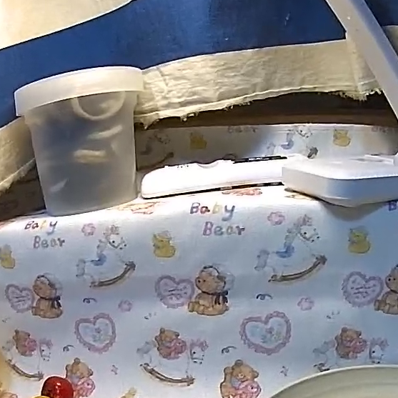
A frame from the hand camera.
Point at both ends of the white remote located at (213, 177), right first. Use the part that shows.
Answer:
(288, 171) and (138, 186)
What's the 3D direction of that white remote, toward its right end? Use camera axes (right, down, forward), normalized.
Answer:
x=0.99, y=-0.10, z=-0.02
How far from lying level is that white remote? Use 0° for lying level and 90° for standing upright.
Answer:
1°.
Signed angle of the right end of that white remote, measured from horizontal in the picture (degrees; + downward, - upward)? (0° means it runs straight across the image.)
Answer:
-6
